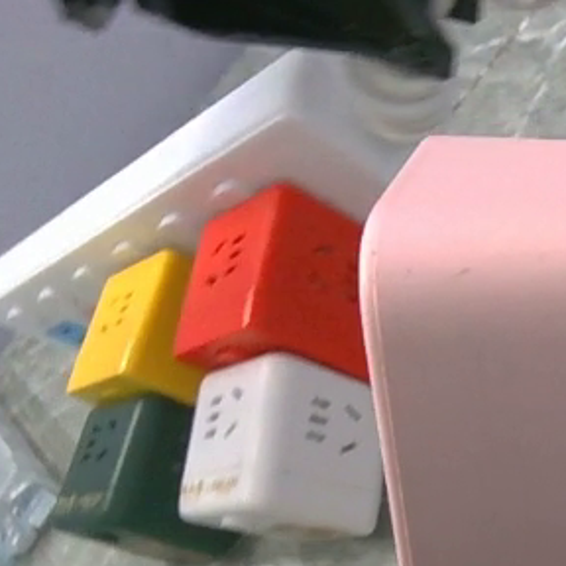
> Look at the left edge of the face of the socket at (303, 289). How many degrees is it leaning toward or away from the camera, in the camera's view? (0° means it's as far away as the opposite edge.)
29° toward
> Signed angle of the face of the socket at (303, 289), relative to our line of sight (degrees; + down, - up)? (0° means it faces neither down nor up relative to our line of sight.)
-19
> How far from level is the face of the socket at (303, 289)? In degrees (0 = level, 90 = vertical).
76°
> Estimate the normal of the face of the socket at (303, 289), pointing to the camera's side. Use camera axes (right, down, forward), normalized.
(0.45, -0.29, -0.84)
